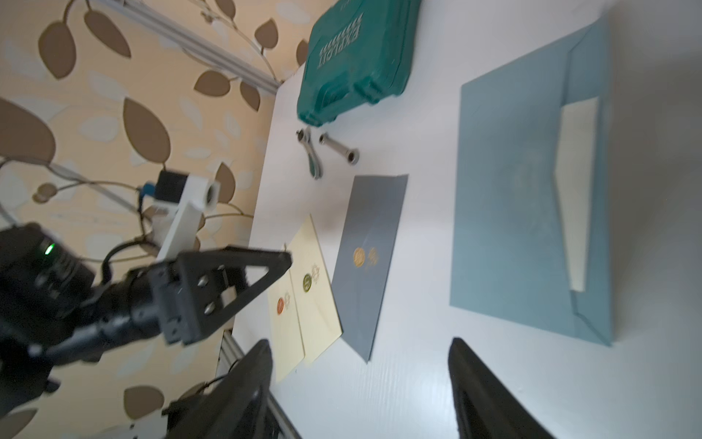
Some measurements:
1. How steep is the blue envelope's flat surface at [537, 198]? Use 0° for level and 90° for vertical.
1 deg
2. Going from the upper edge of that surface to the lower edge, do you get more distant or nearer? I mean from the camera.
nearer
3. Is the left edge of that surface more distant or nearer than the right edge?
more distant
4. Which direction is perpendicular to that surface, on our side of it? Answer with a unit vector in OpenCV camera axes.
x=-0.75, y=-0.18, z=-0.63
